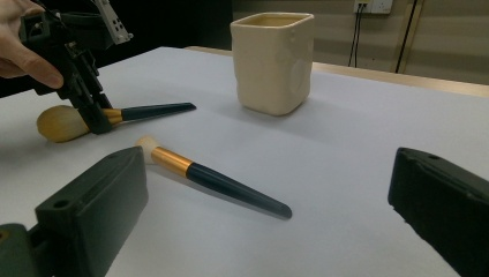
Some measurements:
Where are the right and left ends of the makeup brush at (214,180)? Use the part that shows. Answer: (292,214) and (134,145)
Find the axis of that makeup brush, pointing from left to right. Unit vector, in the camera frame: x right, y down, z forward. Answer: [0.87, 0.29, -0.39]
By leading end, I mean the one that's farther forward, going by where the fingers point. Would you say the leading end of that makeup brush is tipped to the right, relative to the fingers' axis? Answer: No.
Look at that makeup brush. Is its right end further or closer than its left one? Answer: Closer.
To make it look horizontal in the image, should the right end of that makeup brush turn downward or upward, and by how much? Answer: Turn it 23 degrees upward.
